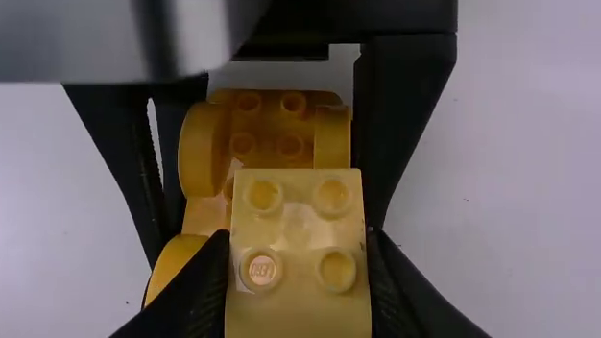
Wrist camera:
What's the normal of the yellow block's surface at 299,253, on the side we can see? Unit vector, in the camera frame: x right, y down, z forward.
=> x=-0.01, y=-0.27, z=-0.96
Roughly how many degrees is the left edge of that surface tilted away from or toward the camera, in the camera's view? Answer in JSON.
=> {"direction": "away", "degrees": 1}
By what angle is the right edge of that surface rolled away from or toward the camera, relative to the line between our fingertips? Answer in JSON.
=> {"direction": "toward", "degrees": 1}
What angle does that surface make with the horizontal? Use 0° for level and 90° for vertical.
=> 6°.
